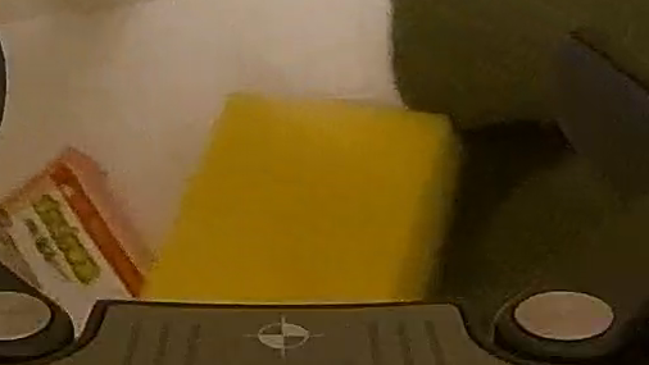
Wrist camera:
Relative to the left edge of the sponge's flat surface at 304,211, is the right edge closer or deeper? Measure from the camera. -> closer
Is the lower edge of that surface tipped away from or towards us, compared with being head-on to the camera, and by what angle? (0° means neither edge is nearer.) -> 22° towards us
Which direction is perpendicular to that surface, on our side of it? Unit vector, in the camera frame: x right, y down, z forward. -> [-0.32, -0.37, -0.87]
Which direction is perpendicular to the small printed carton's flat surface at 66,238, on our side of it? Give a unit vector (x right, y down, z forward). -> [-0.13, -0.27, -0.95]
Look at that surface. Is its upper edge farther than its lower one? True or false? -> true
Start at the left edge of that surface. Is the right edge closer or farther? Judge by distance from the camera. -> closer
